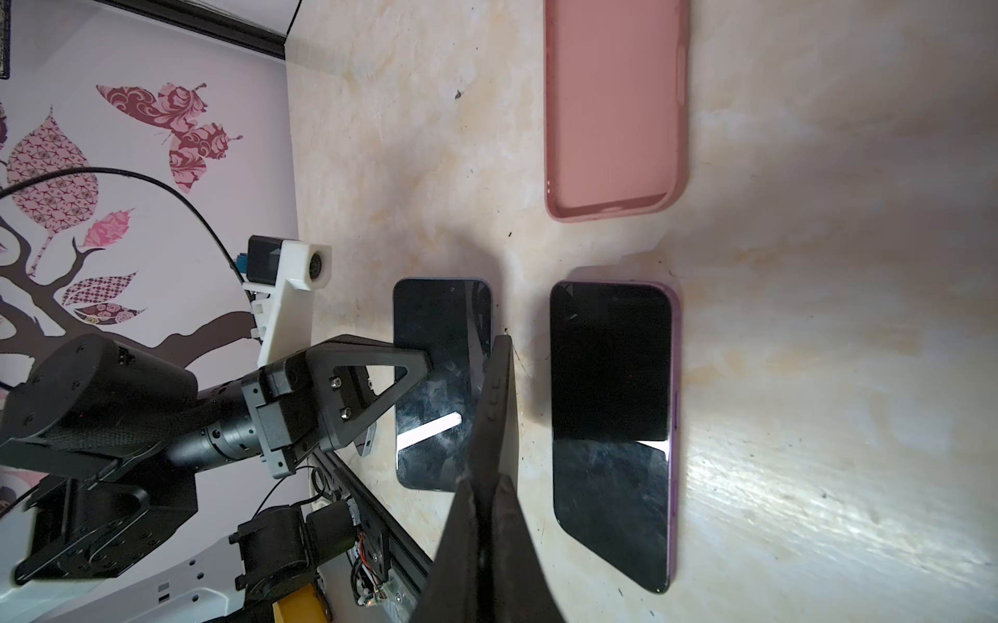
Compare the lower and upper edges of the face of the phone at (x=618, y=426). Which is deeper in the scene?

The lower edge.

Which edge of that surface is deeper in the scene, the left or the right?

The left edge.

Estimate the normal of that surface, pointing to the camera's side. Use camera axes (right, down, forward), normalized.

[-0.75, 0.12, -0.65]

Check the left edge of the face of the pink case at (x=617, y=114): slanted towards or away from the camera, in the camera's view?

Away from the camera.

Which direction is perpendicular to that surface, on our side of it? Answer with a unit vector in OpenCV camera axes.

[-0.74, 0.11, -0.66]

